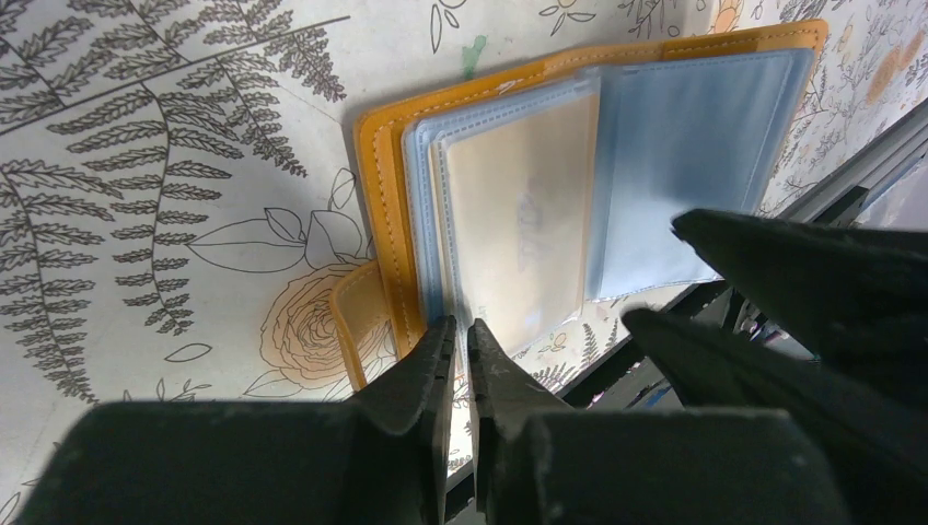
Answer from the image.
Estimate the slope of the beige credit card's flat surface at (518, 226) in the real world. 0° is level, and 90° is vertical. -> 1°
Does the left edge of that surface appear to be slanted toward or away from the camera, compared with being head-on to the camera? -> Toward
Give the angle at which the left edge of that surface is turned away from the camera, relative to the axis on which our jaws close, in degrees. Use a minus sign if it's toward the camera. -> -37
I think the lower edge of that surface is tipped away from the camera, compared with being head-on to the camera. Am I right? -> Yes
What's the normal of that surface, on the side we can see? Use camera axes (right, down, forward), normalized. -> [0.60, 0.43, -0.68]
